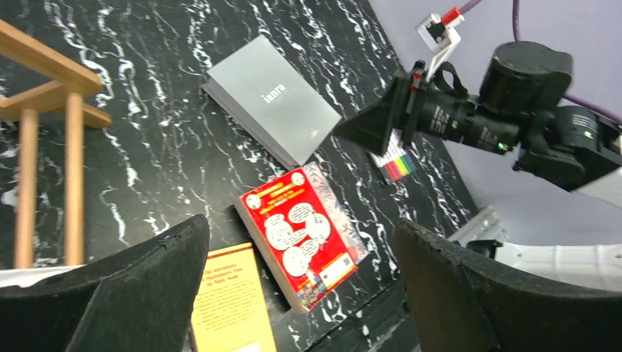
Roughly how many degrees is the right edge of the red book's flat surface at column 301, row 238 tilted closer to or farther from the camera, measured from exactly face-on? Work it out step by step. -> Normal (right, down, forward): (0.52, -0.34, -0.79)
Result: farther by 30 deg
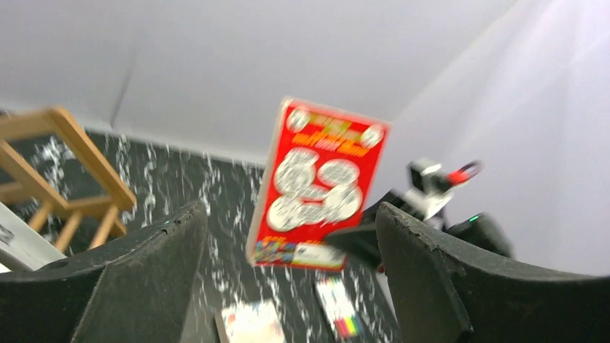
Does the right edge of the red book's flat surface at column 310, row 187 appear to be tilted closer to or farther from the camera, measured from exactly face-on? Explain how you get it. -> Normal (right, down, forward): (0.28, 0.30, -0.91)
Result: farther
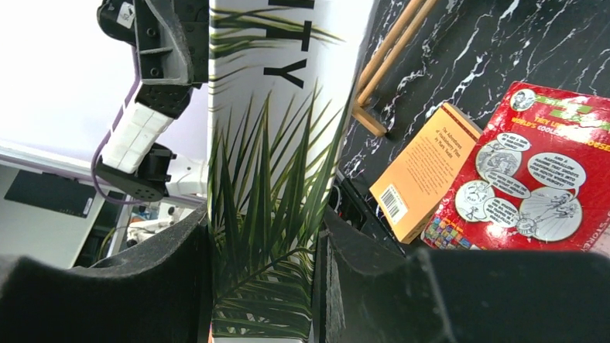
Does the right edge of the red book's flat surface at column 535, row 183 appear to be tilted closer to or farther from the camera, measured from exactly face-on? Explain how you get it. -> Normal (right, down, forward): (-0.86, -0.26, -0.44)
Result: closer
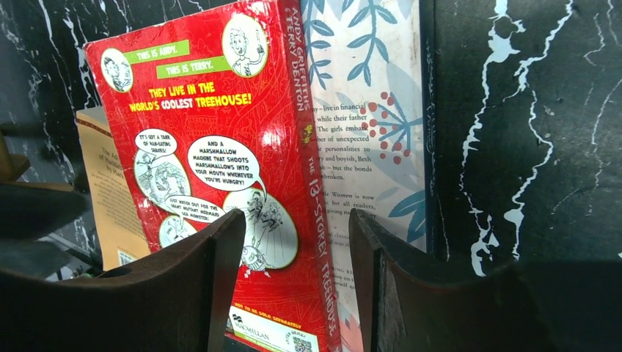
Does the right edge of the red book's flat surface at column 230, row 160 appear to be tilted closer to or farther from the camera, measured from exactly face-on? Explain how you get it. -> Normal (right, down, forward): (-0.47, 0.35, -0.81)
Result: closer
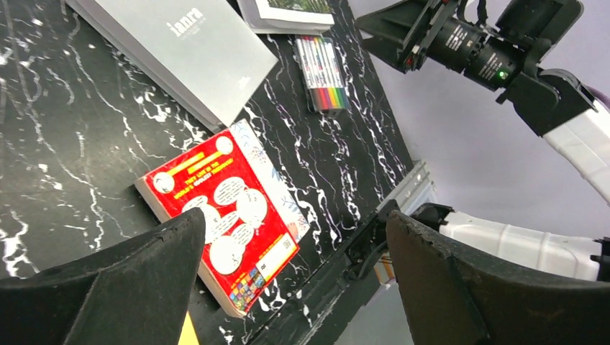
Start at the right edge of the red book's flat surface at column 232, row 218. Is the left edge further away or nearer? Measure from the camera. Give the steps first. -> Normal (right, down, forward): (0.69, -0.19, -0.70)
Result: nearer
